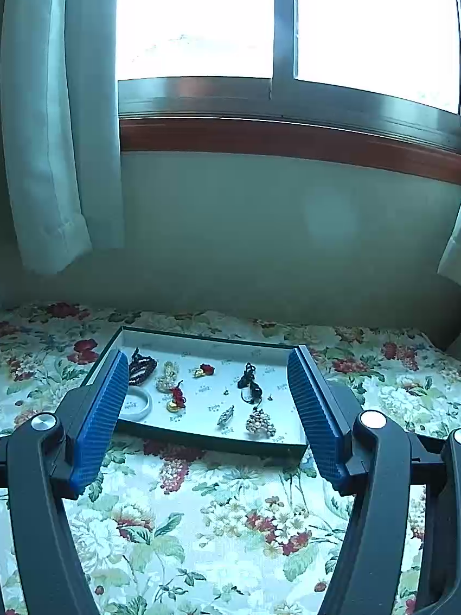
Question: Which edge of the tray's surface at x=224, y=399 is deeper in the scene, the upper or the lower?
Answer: upper

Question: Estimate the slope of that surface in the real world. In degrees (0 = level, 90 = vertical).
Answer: 0°

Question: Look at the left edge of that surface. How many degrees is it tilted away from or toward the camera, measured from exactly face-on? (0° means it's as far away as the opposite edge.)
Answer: 4° toward

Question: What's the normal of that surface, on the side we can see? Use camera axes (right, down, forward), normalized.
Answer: (0.05, -0.85, -0.53)

